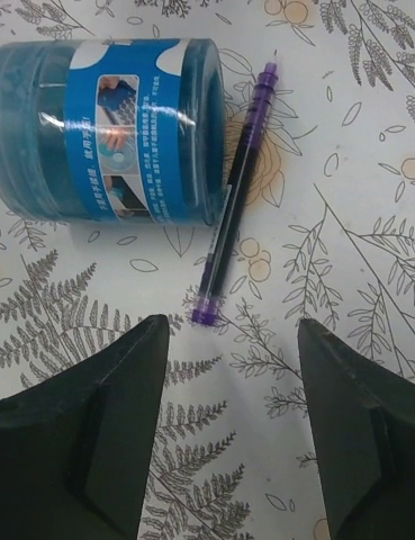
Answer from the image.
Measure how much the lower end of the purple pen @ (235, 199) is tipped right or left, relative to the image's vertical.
15° left
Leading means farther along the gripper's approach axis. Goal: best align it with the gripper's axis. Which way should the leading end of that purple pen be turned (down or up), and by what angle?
turn it 34° down
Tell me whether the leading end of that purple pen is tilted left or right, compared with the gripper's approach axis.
right
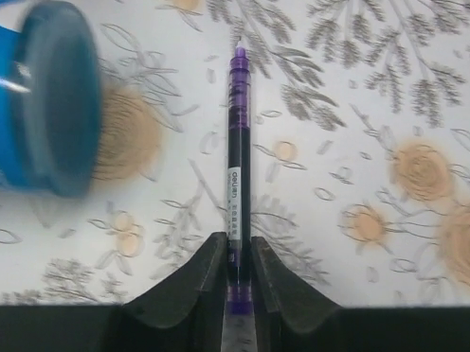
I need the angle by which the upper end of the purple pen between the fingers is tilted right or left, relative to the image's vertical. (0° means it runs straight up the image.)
0°
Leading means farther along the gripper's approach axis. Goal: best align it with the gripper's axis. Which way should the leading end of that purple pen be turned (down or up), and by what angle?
turn it 27° down
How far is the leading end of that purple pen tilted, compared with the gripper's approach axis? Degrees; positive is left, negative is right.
0
